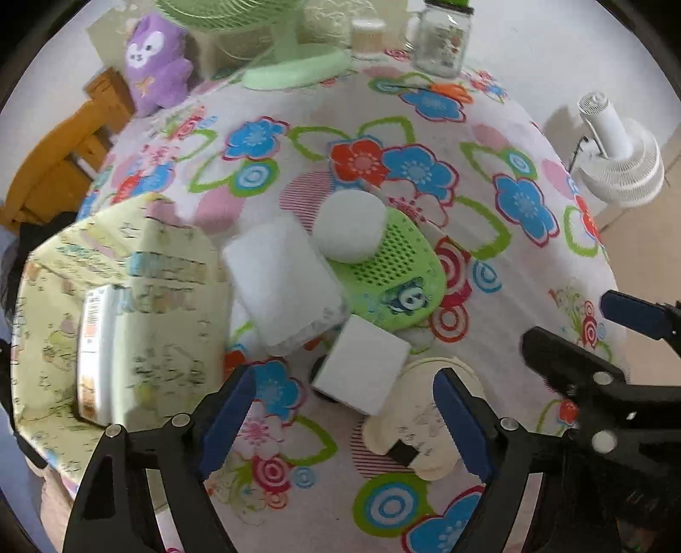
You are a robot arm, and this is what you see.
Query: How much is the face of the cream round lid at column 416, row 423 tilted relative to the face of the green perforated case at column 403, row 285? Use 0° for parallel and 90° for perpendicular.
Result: 4 degrees
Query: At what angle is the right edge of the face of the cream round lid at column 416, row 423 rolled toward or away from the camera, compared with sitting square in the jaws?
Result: 0 degrees
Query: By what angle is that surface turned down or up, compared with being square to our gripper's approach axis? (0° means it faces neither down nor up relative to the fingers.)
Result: 31 degrees up
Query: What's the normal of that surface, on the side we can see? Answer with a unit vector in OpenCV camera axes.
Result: (0.00, -0.35, -0.94)
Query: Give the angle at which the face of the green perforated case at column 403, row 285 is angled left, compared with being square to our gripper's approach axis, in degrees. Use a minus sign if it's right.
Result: 4
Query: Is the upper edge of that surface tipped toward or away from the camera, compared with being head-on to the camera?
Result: Away
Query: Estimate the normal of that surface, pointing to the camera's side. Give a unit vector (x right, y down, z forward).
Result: (-0.06, -0.37, -0.93)
